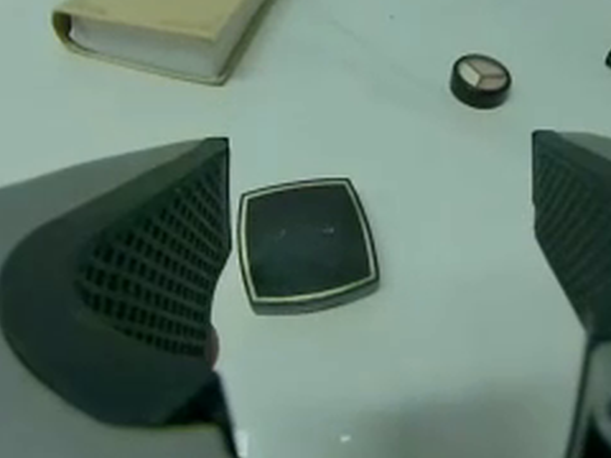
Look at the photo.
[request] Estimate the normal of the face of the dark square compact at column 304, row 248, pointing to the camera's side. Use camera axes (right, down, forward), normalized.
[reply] x=-0.02, y=-0.42, z=-0.91
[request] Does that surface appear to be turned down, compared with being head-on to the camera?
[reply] no
